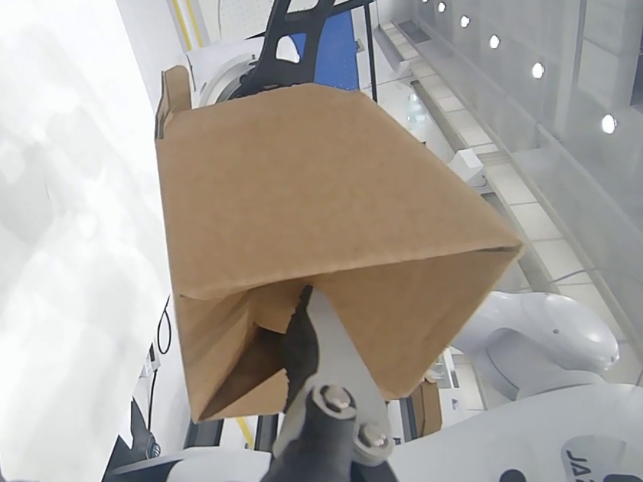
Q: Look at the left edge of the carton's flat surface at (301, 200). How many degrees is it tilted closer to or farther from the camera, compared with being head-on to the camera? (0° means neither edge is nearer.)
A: closer by 7°
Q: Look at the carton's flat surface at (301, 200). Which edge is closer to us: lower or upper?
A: lower
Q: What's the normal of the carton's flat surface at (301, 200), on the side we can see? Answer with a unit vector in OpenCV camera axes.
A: (0.12, -0.73, -0.68)
